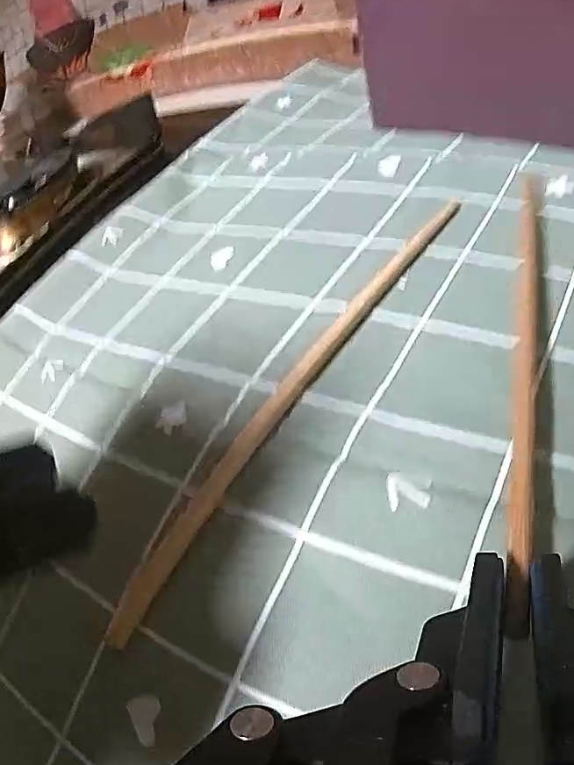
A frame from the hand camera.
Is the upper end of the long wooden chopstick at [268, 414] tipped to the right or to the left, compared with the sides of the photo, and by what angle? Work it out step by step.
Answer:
Ends: upper [460, 203]; lower [110, 647]
Result: To the right by 38 degrees.
